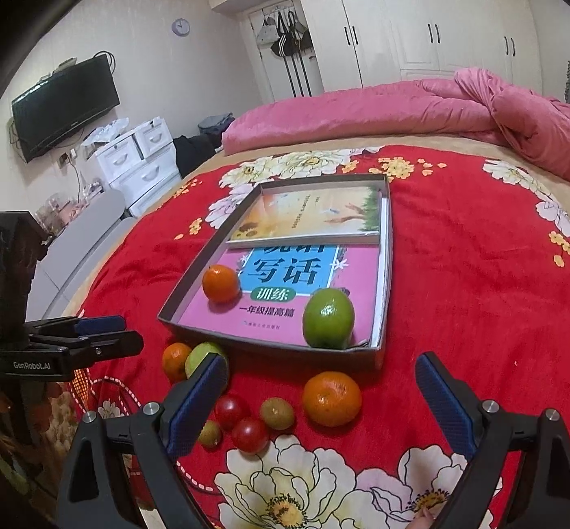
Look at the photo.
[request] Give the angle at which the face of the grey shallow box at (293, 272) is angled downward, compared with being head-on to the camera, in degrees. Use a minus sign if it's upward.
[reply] -45
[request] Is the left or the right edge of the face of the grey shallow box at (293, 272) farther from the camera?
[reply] left
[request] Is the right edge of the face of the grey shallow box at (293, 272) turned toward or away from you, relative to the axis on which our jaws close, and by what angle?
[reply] 10 degrees toward
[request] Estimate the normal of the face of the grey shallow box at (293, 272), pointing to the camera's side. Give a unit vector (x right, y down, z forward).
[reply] x=-0.28, y=-0.70, z=-0.65
